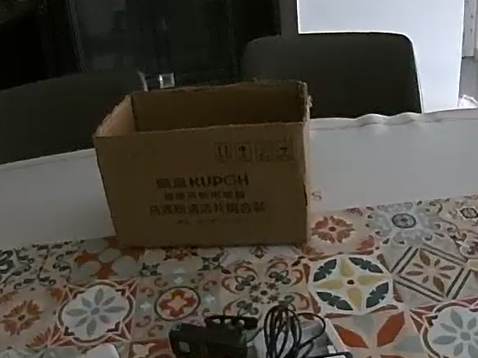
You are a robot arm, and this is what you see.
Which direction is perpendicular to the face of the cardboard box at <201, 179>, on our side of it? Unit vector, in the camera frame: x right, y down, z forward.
[-0.14, 0.48, -0.86]

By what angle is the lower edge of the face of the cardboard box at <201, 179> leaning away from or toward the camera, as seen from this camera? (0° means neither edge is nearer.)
Away from the camera by 30°.

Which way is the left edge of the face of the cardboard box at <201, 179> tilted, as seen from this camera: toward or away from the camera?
Away from the camera.

